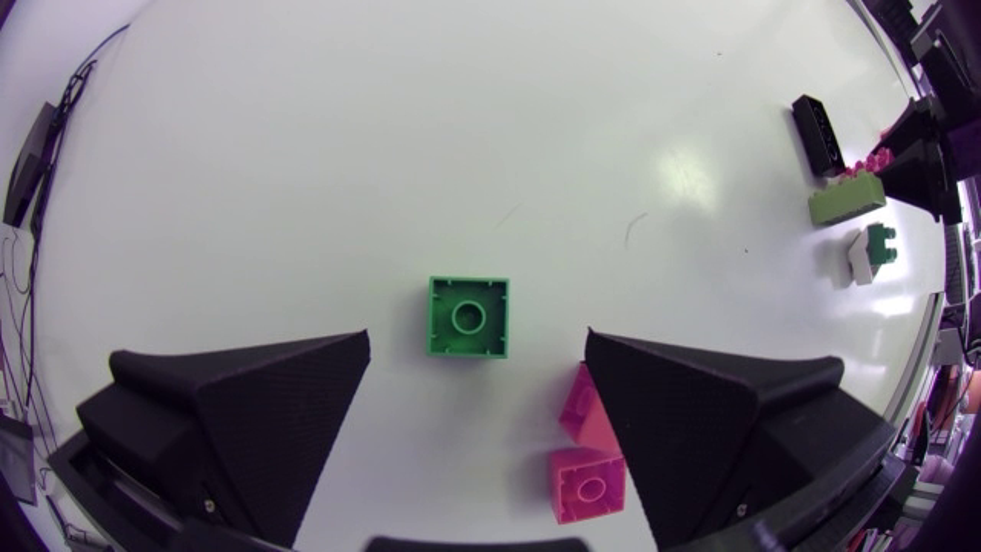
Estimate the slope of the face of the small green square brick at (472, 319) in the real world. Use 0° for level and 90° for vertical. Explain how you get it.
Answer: Normal (right, down, forward): (-0.06, -0.12, -0.99)
Up: (0.03, -0.11, -0.99)
Result: 5°
